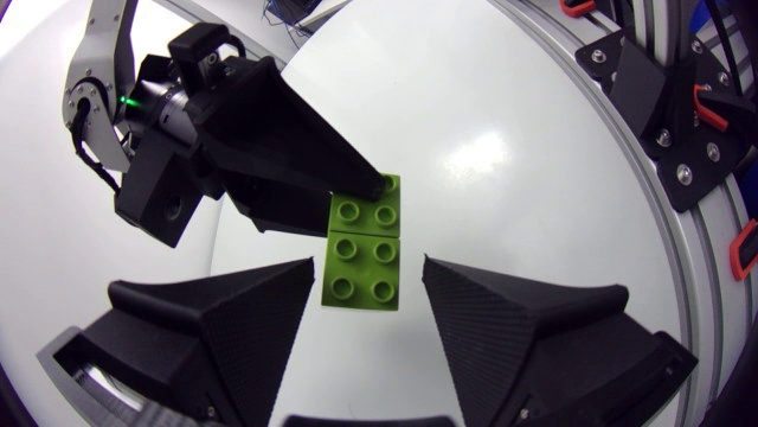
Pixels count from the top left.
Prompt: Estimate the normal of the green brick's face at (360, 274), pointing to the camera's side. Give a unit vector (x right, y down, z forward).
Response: [0.10, -0.33, -0.94]

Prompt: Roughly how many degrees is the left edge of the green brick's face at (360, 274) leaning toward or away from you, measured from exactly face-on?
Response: Toward by 2 degrees.

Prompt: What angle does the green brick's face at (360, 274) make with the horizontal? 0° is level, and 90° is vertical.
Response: 45 degrees.

